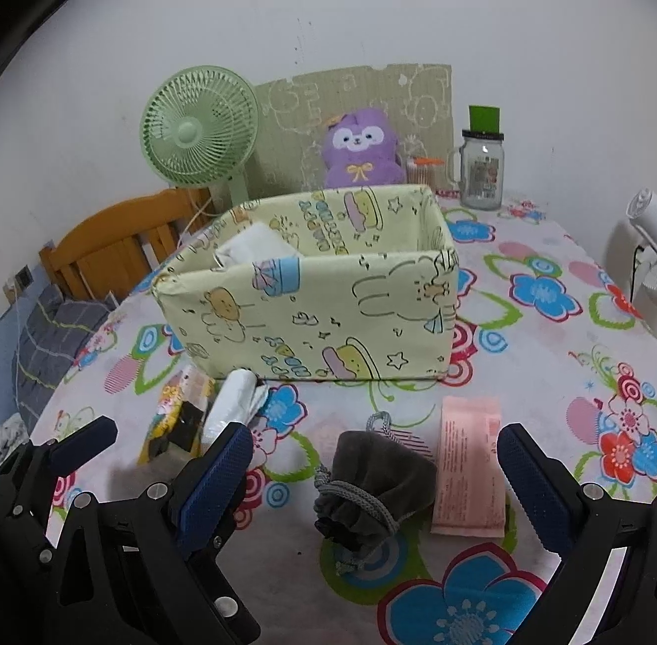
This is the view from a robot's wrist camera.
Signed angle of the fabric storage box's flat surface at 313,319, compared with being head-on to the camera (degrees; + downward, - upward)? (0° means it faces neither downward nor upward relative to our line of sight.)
40

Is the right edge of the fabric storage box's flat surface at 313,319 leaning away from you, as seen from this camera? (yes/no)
No

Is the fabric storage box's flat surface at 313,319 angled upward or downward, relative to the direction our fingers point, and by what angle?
Downward by 29 degrees

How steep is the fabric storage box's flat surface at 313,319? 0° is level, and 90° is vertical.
89 degrees

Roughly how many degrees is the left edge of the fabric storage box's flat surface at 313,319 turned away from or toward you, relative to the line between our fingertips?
Away from me by 1 degree

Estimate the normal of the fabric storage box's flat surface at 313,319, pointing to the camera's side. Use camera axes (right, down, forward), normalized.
[-0.13, 0.65, -0.75]

